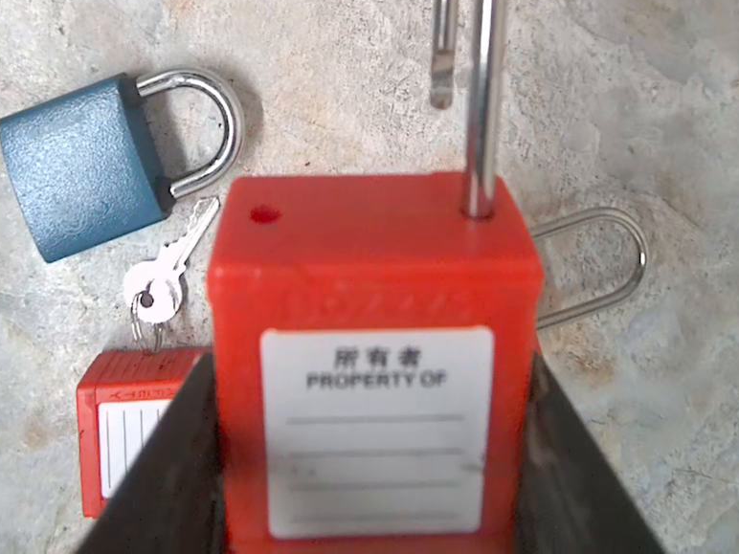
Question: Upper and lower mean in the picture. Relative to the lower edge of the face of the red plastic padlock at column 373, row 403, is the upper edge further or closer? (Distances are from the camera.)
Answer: closer

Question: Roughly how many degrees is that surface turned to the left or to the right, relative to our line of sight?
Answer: right by 5°

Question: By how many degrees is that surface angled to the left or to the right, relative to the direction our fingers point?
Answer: right by 1°

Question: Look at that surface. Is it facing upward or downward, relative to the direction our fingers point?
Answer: up

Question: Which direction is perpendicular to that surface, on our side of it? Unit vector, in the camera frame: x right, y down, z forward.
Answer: (0.06, 0.60, -0.80)

